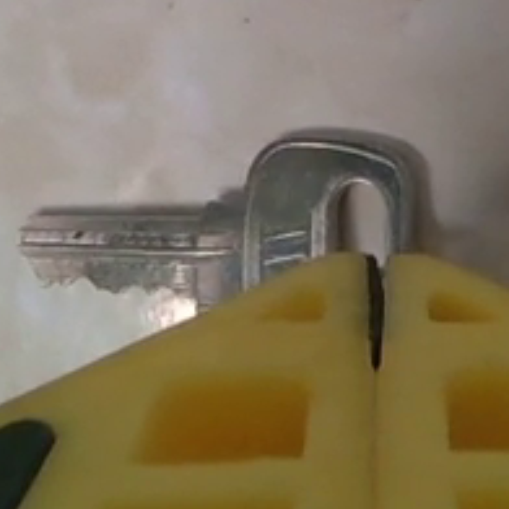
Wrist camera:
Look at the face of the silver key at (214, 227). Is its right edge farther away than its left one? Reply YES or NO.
NO
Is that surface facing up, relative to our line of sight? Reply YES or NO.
NO
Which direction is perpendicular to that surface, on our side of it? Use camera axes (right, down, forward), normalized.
[-0.54, 0.20, -0.82]
